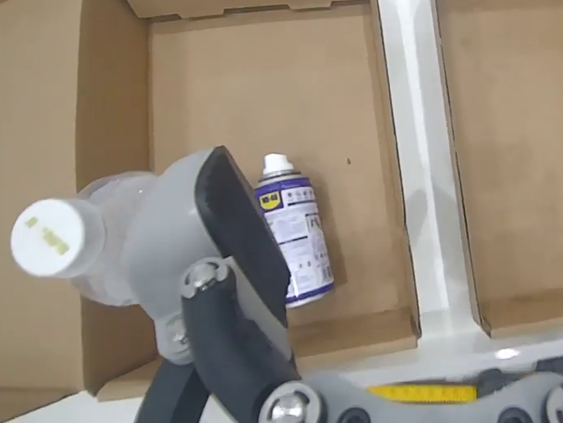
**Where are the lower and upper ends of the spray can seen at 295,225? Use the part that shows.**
320,297 and 271,153

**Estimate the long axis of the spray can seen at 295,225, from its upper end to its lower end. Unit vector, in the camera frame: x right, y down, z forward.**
[0.32, 0.94, -0.14]

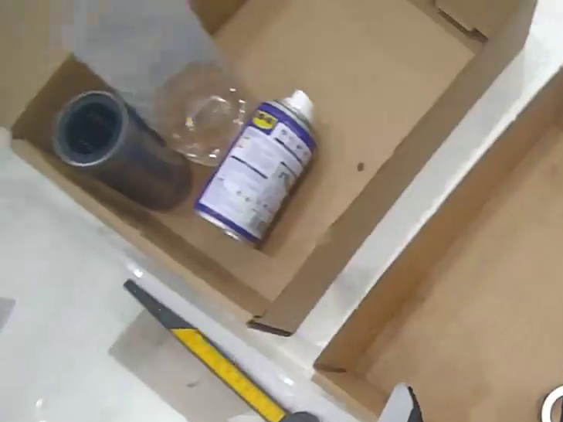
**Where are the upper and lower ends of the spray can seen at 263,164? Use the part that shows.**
302,91 and 228,235

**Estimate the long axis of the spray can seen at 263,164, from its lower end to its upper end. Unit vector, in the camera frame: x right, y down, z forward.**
[0.47, -0.87, 0.13]

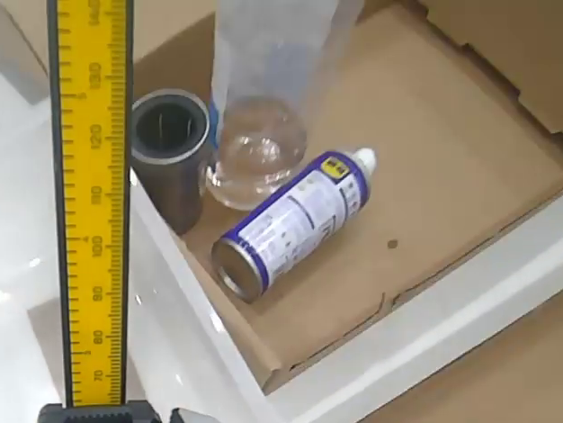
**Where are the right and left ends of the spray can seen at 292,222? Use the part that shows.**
372,149 and 225,285

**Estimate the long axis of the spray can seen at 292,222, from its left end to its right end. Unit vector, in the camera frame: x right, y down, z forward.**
[0.65, -0.57, 0.49]

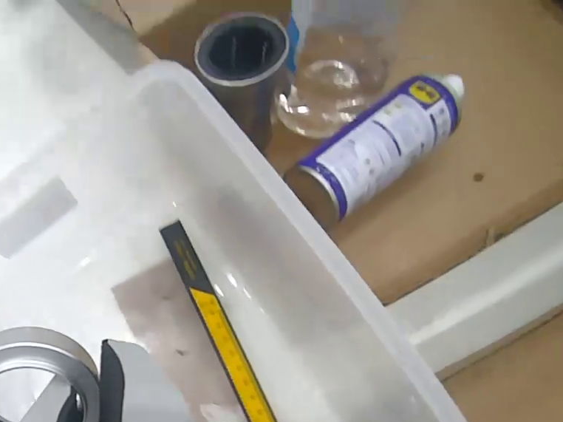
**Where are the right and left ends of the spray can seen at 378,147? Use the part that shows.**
460,77 and 307,208

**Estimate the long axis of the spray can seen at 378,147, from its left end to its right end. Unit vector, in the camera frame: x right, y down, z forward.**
[0.69, -0.59, 0.41]

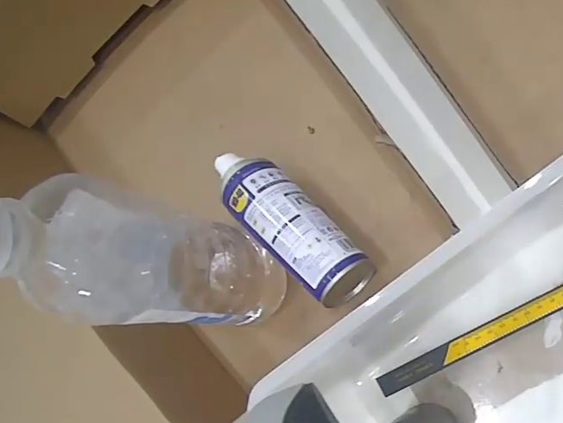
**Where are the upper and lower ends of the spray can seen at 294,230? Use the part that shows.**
219,155 and 357,293

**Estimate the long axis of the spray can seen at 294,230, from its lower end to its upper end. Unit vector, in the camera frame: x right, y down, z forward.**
[-0.59, -0.63, 0.50]

